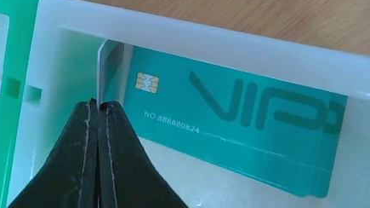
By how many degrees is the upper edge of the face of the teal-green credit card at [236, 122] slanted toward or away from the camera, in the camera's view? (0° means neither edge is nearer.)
toward by 21°

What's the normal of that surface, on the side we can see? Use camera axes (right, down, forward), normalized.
[-0.17, 0.31, -0.94]

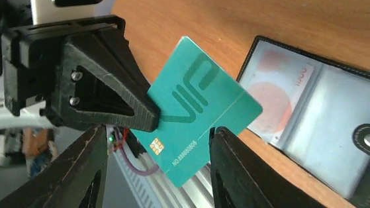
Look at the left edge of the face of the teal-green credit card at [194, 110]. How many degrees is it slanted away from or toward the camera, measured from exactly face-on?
away by 32°

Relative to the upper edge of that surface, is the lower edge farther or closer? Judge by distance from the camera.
farther

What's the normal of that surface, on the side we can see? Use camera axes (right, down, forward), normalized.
[-0.52, 0.35, -0.78]

